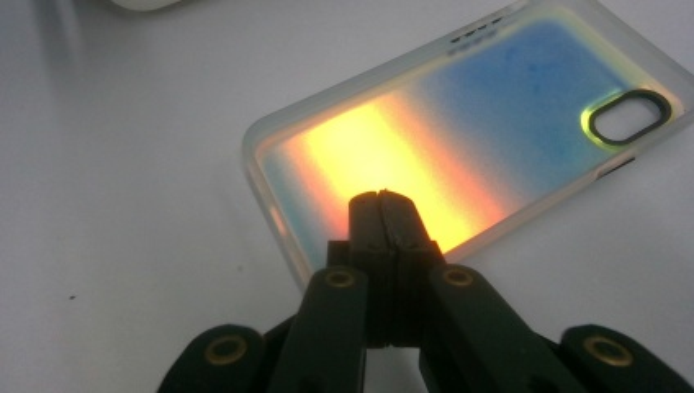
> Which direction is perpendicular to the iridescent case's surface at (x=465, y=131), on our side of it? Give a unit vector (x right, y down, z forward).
x=-0.04, y=-0.36, z=-0.93
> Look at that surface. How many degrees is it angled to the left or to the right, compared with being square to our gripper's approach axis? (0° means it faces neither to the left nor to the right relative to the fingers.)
to the left by 3°
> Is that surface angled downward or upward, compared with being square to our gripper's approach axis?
upward
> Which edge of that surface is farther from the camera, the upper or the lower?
the upper edge
